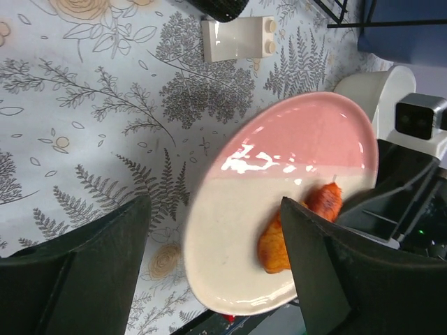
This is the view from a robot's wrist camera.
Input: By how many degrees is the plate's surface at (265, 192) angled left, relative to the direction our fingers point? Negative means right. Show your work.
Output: Normal (right, down, forward): (0.51, 0.34, -0.79)
Fingers: (-0.01, -0.76, 0.65)
Result: -33
